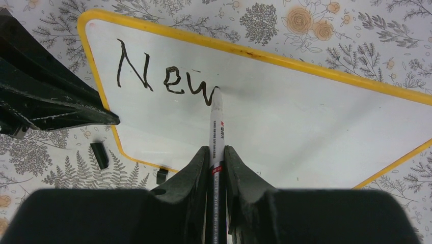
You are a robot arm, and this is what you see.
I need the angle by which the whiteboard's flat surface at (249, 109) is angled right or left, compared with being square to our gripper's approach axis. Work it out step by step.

Normal (right, down, forward): (-0.21, 0.73, -0.65)
Fingers: (0.01, -0.76, 0.65)
Result: left by 12 degrees

